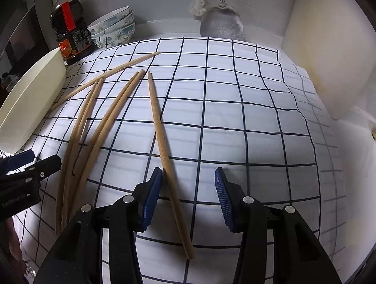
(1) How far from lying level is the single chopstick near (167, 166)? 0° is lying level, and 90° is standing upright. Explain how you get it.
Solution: Ends: upper (150, 71); lower (192, 258)
Axis, lower to upper (right, down, forward): x=-0.26, y=-0.85, z=0.47
Up: x=-0.02, y=-0.48, z=-0.88
Result: 0°
